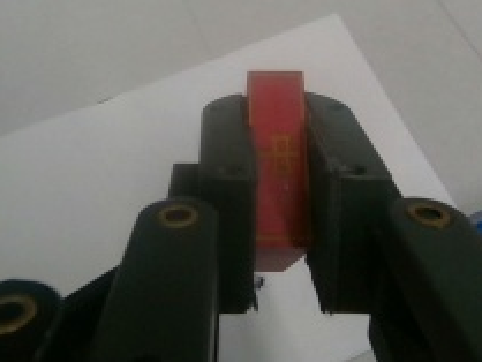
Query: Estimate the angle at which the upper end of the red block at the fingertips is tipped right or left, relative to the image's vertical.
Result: left by 1 deg
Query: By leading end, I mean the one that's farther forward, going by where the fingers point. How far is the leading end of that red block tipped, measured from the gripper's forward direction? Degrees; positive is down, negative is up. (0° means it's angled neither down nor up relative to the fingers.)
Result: -47
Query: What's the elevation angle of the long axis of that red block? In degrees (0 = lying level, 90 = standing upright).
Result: 2 deg
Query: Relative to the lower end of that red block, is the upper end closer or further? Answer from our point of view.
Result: further
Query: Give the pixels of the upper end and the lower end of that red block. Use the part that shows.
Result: (278, 71) and (283, 271)
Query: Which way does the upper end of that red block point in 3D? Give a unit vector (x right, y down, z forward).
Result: x=0.01, y=-0.96, z=0.28
